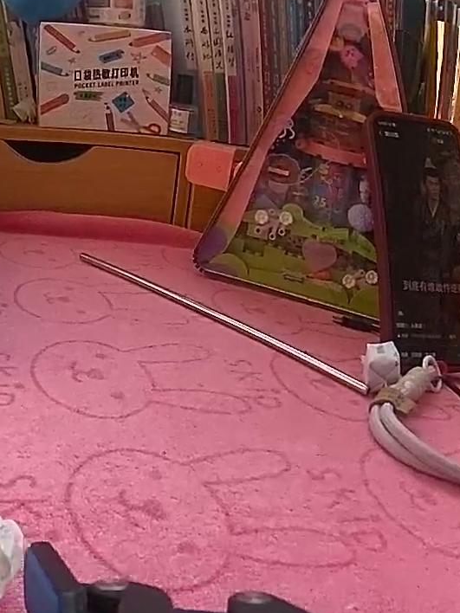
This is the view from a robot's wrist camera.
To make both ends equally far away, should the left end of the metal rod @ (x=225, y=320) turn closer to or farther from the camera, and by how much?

Turn it closer to the camera by 33°

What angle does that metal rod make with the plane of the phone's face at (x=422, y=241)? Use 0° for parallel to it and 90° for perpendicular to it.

38°

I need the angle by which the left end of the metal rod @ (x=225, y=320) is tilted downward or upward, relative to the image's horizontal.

Upward by 25°

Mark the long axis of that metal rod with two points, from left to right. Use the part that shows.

(x=79, y=255) and (x=367, y=391)

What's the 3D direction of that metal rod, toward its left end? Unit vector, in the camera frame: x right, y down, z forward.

x=-0.79, y=-0.34, z=0.51

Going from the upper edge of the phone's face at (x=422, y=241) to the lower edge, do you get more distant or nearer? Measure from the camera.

Nearer

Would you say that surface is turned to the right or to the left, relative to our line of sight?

To the right

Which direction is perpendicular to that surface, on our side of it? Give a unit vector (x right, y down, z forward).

x=0.18, y=-0.10, z=-0.98

